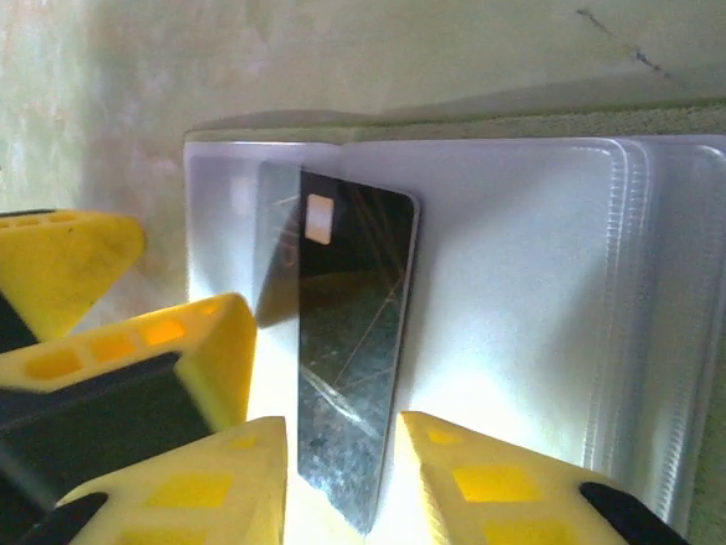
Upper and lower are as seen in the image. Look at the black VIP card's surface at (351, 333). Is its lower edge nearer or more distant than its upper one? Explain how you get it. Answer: Normal (right, down, forward): x=-0.63, y=0.19, z=-0.76
Result: More distant
